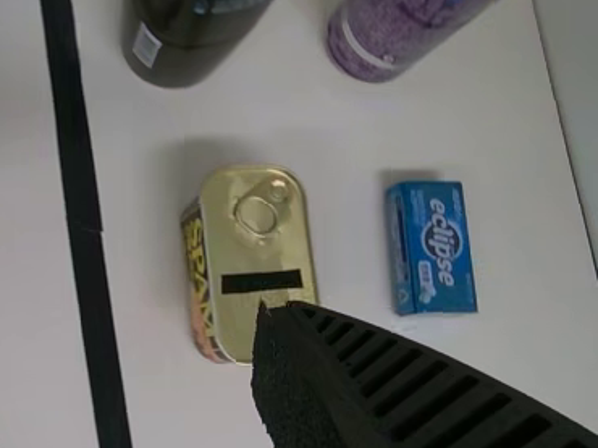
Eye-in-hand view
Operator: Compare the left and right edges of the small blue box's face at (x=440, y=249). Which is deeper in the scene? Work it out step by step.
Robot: Normal (right, down, forward): (0.39, -0.25, -0.89)
Result: Right
